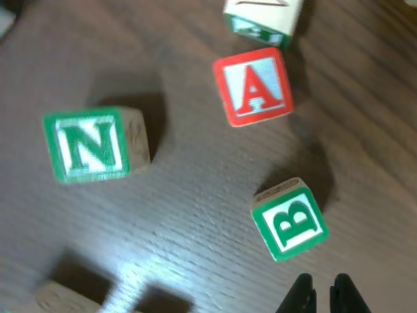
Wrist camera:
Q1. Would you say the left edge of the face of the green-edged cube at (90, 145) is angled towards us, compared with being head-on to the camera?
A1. no

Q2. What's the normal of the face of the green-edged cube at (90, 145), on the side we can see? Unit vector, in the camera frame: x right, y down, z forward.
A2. (-0.14, 0.10, -0.99)

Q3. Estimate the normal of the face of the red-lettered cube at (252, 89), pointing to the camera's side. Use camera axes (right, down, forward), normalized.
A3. (-0.14, 0.09, -0.99)

